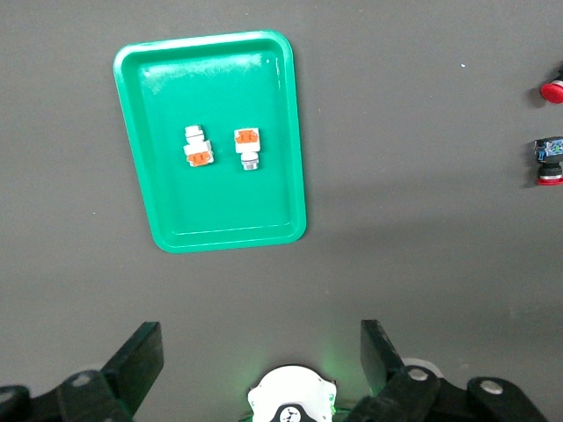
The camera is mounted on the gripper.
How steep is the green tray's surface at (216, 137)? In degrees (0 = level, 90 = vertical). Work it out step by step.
Normal (right, down, forward): [-0.01, 0.31, -0.95]
Up: [-0.01, 0.32, -0.95]
Result: 0 degrees.

